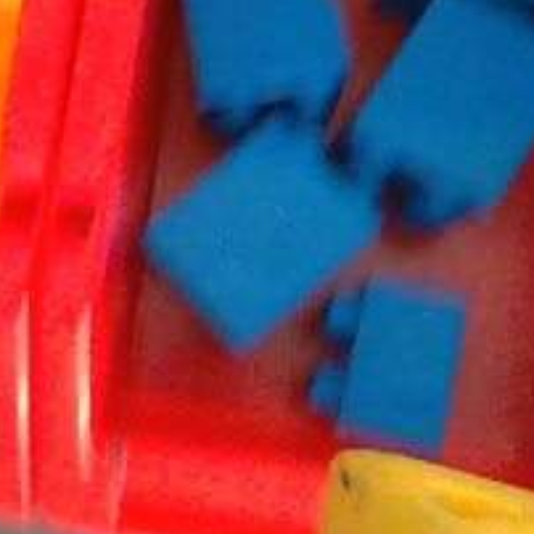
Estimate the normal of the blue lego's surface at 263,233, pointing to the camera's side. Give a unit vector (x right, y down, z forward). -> (0.12, -0.13, -0.98)
